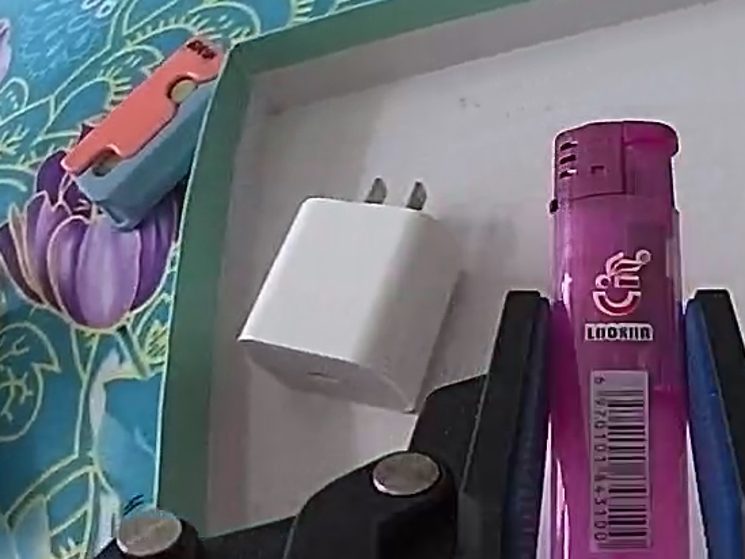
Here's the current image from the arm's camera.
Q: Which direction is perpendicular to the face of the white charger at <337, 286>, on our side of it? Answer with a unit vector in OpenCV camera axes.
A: x=-0.37, y=-0.51, z=-0.78
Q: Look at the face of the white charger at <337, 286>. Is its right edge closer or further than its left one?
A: Closer.
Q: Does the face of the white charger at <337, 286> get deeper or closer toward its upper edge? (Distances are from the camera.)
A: Deeper.
